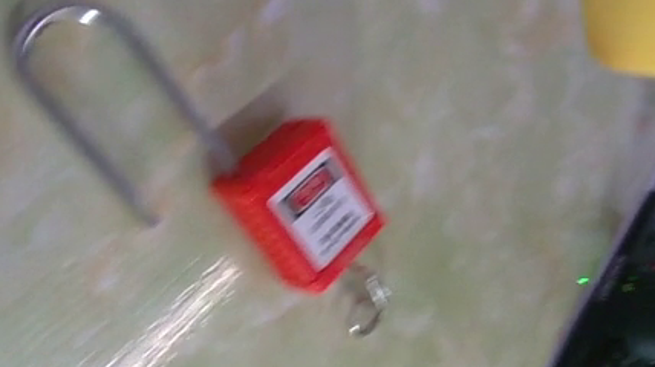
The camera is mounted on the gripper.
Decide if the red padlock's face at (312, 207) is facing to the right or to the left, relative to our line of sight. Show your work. Normal (right, down, forward): (0.60, 0.01, -0.80)
Result: right
